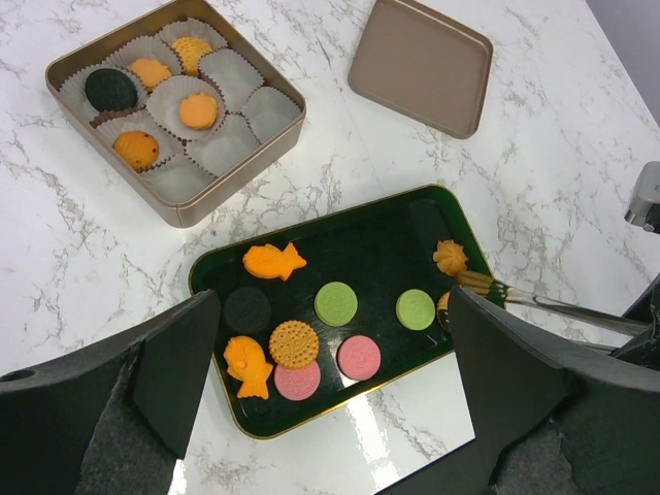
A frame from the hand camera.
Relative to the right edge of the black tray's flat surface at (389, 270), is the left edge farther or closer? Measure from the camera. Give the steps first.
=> Normal (right, down, forward): (0.24, -0.28, -0.93)
Result: Closer.
